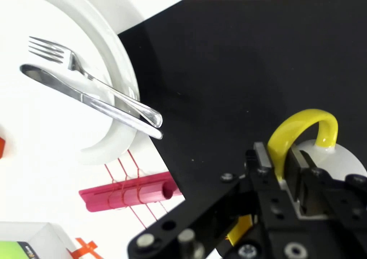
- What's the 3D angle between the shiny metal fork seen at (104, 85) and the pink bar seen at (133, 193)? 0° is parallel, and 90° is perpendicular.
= 49°.
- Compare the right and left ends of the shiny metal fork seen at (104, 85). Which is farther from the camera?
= The left end.
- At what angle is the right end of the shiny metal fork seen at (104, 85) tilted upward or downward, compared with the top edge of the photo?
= 33° downward.
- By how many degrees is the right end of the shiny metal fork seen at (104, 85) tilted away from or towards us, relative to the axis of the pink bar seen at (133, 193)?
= 5° away from us.
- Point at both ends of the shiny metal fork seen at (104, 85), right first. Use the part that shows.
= (162, 123) and (30, 36)
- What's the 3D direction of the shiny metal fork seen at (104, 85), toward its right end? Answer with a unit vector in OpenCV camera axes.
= x=0.80, y=0.54, z=-0.26
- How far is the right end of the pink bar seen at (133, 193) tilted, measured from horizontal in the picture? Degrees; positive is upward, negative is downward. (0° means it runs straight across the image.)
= 13
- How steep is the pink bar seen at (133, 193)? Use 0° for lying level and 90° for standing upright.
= 2°.
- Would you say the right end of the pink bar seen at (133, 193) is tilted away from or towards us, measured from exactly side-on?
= Towards us.
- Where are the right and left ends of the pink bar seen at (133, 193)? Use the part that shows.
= (179, 182) and (80, 205)
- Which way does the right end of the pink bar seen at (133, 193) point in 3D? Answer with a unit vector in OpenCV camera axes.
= x=0.84, y=-0.26, z=-0.48
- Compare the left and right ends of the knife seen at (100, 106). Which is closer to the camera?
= The right end.
